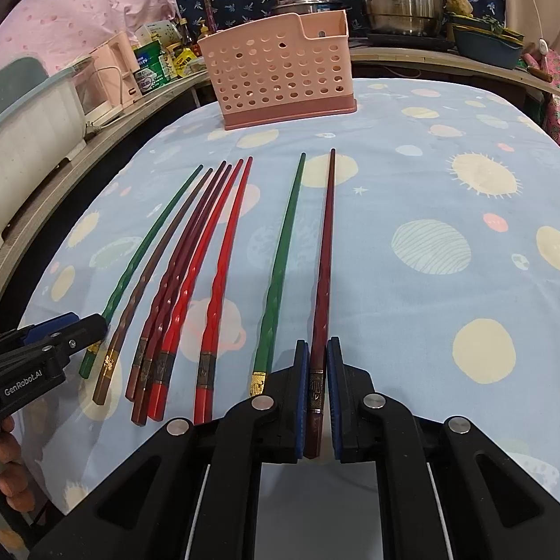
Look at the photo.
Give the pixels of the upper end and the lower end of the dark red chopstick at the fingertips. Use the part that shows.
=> [333, 148] and [310, 458]
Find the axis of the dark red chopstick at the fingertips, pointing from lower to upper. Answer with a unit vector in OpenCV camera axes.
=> x=0.15, y=-0.81, z=0.57
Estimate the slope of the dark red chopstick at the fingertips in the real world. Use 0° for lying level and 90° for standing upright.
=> 1 degree
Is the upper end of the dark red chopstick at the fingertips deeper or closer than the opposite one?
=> Deeper
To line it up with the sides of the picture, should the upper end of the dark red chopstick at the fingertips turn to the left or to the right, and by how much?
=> Turn it 4 degrees left
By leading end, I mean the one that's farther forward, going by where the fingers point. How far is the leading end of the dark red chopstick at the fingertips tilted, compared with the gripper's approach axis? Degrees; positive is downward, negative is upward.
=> -40
